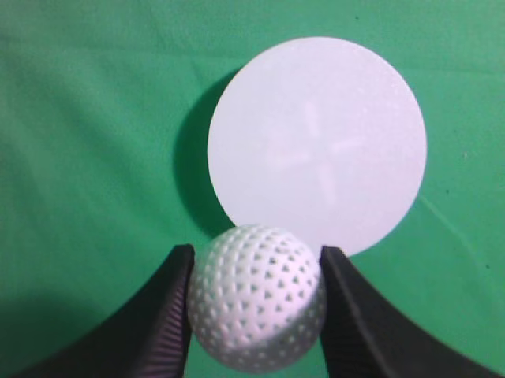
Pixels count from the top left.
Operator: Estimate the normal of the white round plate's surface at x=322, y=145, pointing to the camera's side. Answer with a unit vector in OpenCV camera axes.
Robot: x=0.02, y=0.12, z=-0.99
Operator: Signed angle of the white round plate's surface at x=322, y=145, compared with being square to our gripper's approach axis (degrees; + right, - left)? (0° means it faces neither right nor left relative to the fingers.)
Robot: 1
